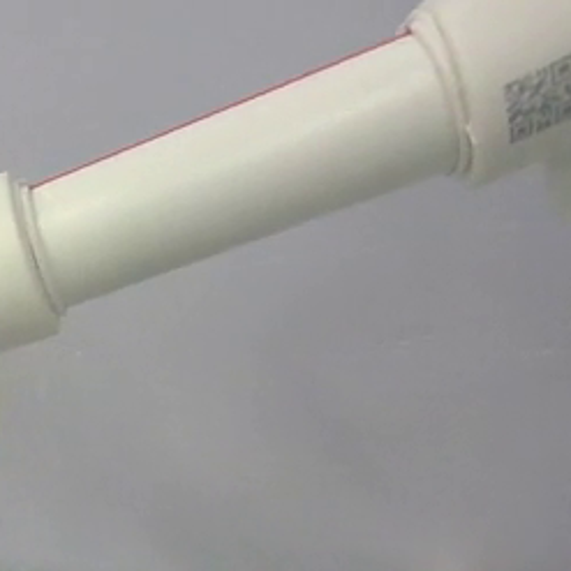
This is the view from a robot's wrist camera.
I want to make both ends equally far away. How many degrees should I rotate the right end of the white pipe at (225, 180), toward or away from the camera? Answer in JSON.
{"turn": "toward", "degrees": 4}
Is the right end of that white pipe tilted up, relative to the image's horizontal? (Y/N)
Y
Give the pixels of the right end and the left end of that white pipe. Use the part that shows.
(448, 86) and (40, 258)
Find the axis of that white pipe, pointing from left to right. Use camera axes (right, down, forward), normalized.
[0.94, -0.32, 0.09]
